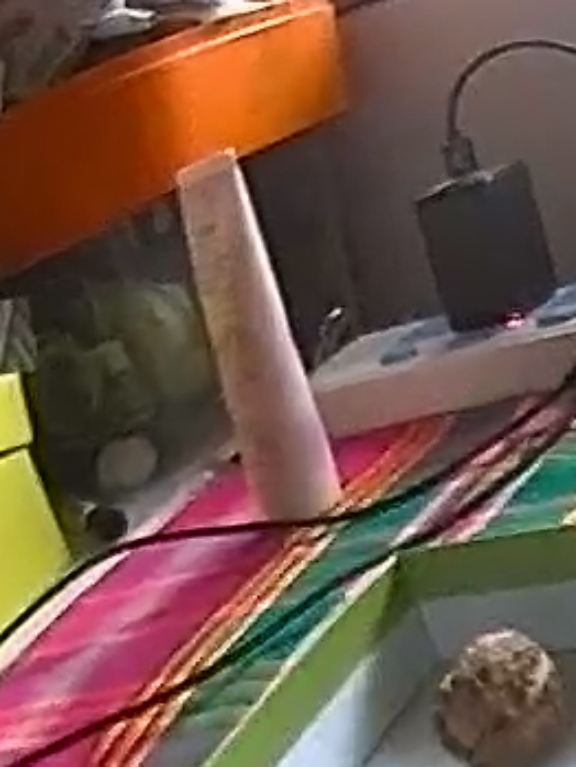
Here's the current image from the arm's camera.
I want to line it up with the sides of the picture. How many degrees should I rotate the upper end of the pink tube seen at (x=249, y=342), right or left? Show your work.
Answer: Ends: upper (x=204, y=158); lower (x=304, y=524)
Result: turn it right by 15 degrees
